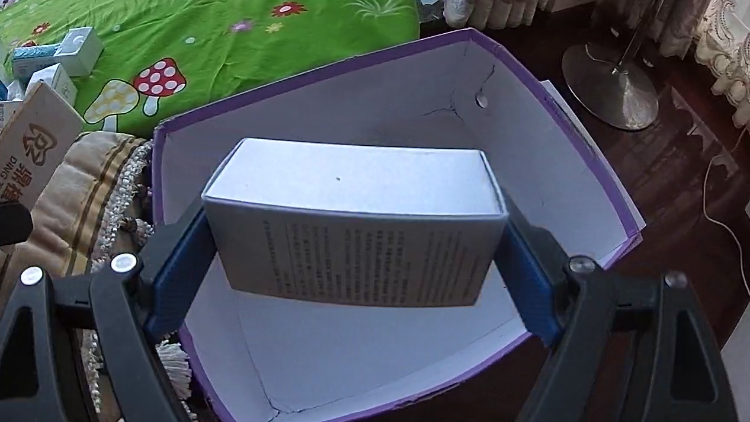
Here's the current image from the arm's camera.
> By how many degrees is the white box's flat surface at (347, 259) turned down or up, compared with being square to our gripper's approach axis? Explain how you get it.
Normal (right, down, forward): [-0.06, 0.62, -0.79]
Fingers: [-0.05, -0.56, 0.83]
Result: 4 degrees down
